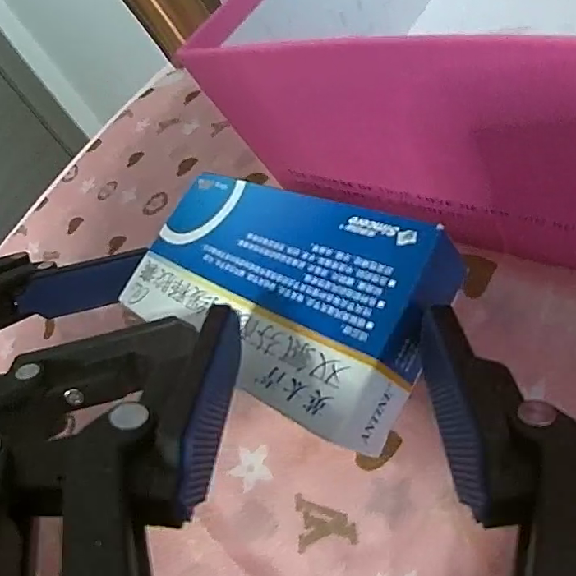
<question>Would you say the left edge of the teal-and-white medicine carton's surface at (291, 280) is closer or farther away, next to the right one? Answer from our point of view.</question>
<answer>farther away</answer>
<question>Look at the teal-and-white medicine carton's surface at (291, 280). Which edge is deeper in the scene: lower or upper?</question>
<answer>the upper edge</answer>
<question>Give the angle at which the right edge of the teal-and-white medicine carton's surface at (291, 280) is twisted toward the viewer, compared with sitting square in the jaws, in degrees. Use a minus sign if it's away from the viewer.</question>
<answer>29</answer>
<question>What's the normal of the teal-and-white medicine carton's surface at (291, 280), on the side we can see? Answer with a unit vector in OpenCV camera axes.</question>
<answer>(-0.54, -0.39, -0.75)</answer>
